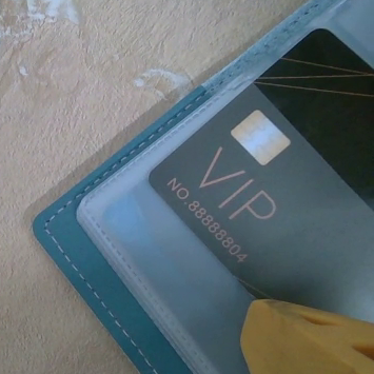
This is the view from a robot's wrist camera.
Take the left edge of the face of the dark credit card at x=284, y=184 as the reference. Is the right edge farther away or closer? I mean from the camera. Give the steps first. Normal (right, down, forward): (0.13, -0.07, -0.99)
Result: Farther away
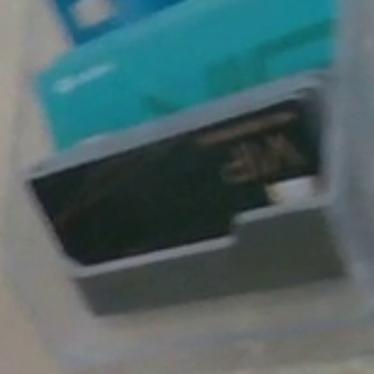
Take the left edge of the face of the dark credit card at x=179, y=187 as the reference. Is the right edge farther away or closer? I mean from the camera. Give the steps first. Normal (right, down, forward): (-0.37, 0.34, -0.86)
Result: Closer
